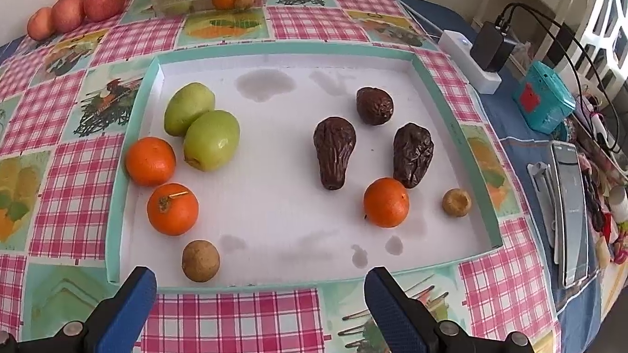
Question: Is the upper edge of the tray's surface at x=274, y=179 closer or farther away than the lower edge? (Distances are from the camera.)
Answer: farther away

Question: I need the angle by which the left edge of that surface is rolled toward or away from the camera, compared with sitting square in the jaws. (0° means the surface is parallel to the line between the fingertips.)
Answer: away from the camera by 1°

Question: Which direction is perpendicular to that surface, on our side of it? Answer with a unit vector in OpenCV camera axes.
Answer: x=0.16, y=-0.50, z=-0.85

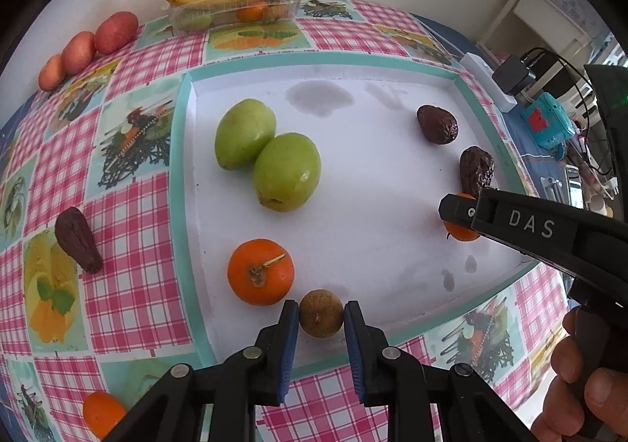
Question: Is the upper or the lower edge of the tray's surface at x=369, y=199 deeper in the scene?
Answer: the upper edge

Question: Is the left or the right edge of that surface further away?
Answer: the right edge

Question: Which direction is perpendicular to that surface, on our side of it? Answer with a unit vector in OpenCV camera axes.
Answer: x=0.15, y=-0.31, z=-0.94

